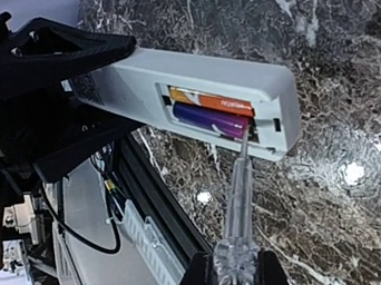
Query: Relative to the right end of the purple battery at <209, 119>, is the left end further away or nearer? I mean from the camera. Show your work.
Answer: Ends: left <172, 109>; right <247, 129>
Axis, right to left (right, down, forward): x=-0.75, y=-0.25, z=0.61
Result: Further away
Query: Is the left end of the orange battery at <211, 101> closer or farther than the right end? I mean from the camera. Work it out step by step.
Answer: Ends: left <167, 92>; right <254, 110>
Axis, right to left (right, down, forward): x=-0.76, y=-0.22, z=0.61
Result: Farther
